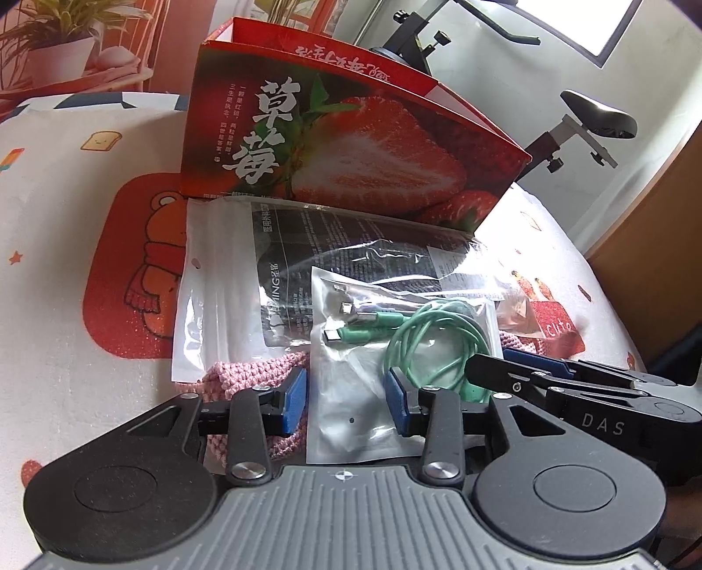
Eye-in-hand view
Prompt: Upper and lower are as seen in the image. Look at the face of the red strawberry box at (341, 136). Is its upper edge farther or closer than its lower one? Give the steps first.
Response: Normal (right, down, forward): [0.20, 0.77, -0.60]
Result: closer

